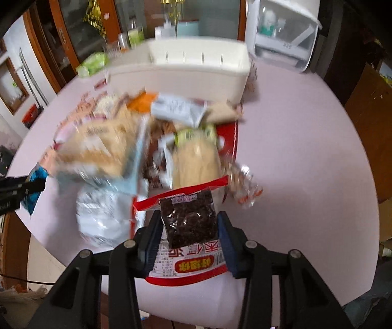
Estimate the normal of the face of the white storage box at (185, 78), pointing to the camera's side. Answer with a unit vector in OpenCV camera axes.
[-0.23, 0.87, -0.43]
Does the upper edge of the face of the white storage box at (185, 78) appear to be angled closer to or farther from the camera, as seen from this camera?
Closer.
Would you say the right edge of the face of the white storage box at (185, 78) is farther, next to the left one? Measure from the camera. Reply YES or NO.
NO
